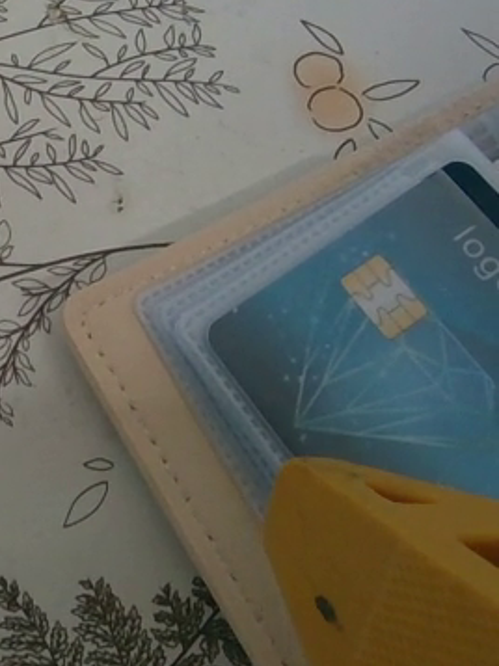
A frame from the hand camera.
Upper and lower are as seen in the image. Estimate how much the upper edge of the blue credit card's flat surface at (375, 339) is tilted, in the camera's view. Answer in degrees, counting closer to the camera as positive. -14
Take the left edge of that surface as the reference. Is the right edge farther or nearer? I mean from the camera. Farther
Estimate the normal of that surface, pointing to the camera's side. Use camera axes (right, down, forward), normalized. (0.38, -0.21, -0.90)
